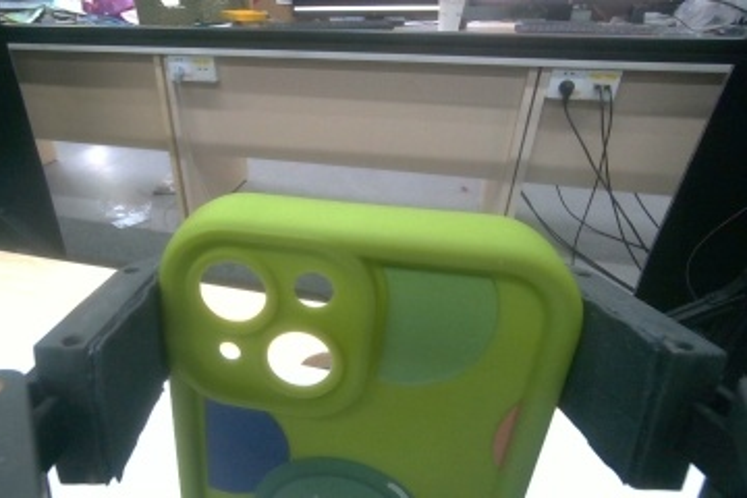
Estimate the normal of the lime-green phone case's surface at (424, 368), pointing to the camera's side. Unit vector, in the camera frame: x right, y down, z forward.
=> [0.03, 0.28, -0.96]
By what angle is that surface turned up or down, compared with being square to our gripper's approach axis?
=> 1 degree up
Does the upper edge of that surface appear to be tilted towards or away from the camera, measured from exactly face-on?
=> towards
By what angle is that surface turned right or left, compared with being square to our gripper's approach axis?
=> 7 degrees left
